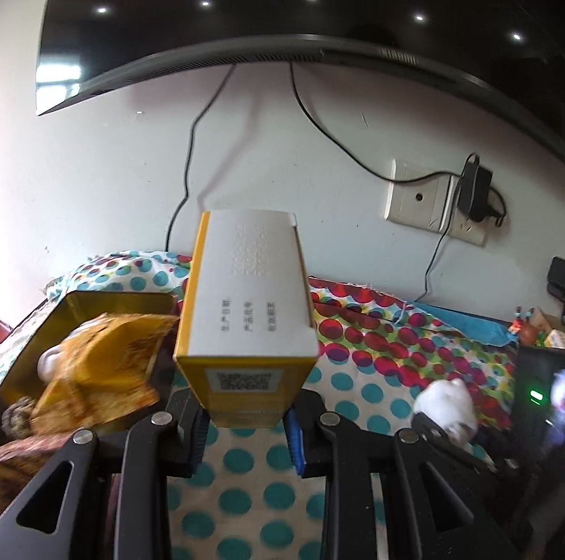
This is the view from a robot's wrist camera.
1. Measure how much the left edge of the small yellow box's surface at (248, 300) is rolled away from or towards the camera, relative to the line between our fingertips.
Away by 2 degrees
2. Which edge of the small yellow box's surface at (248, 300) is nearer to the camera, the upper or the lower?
Lower
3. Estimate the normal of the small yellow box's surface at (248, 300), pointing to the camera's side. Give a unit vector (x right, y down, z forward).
x=0.09, y=-0.67, z=-0.74
